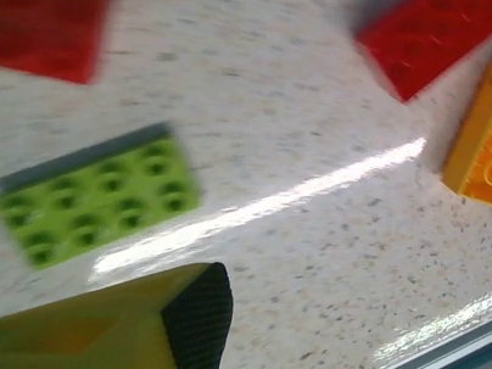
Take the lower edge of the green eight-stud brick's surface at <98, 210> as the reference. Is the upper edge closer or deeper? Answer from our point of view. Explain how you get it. Normal (right, down, forward): [0.05, 0.33, -0.94]
Result: closer
